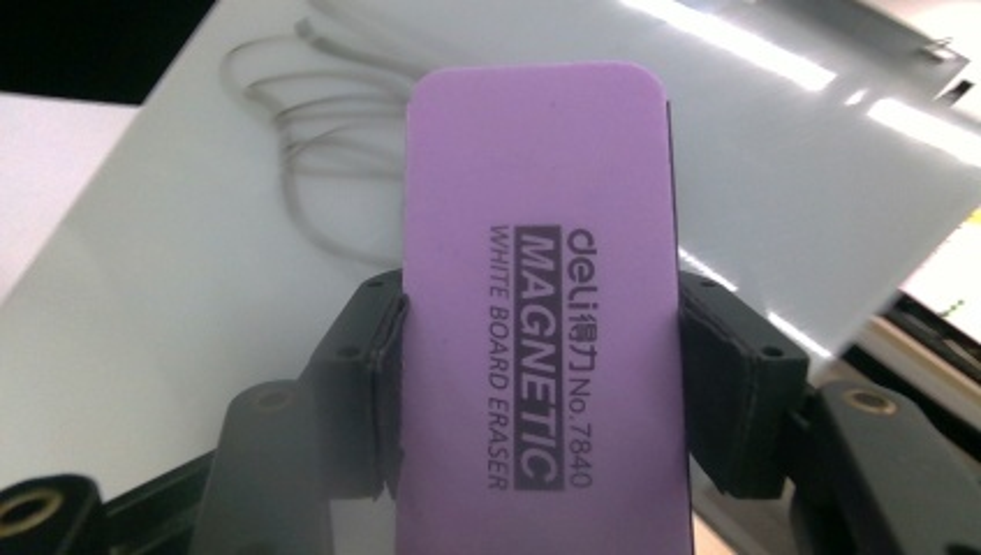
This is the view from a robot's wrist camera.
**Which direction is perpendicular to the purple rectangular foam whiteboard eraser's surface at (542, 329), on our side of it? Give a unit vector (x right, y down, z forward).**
(-0.12, -0.11, -0.99)

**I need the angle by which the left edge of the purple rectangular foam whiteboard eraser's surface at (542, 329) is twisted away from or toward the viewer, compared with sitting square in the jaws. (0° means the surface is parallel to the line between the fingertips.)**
away from the viewer by 8°

